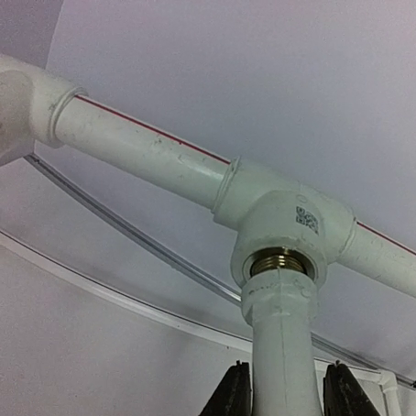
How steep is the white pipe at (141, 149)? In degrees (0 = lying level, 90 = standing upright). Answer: 0 deg
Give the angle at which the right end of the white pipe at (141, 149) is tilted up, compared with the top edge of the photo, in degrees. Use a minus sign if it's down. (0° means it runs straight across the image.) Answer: -25
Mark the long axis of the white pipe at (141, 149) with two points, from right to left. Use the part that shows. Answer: (221, 186) and (61, 113)
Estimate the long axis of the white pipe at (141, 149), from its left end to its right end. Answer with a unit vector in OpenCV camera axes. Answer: (0.91, 0.41, 0.01)
